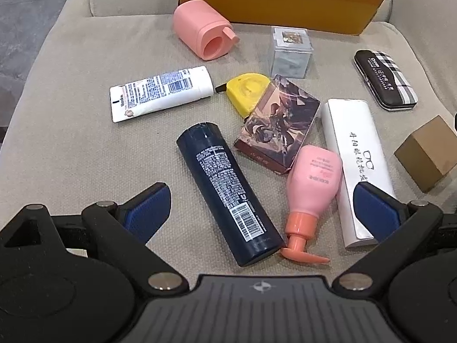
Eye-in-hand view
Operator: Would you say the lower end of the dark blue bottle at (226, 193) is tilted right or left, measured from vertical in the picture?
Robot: Right.
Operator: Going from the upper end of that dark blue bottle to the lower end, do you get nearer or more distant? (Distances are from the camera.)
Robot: Nearer.
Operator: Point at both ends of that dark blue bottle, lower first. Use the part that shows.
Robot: (262, 260) and (192, 125)
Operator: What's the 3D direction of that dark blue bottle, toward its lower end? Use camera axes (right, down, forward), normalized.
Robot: [0.43, 0.81, -0.40]
